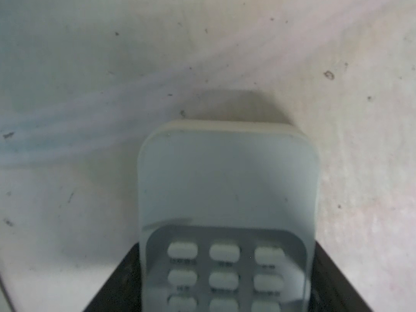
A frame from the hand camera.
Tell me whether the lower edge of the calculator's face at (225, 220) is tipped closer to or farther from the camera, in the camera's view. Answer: farther
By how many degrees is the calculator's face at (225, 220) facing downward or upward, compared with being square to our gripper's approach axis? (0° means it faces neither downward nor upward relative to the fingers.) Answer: up by 19 degrees
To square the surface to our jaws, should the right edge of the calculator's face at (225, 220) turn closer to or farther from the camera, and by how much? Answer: turn it farther from the camera by 3 degrees
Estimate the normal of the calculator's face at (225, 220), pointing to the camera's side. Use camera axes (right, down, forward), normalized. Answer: (-0.09, 0.31, -0.95)
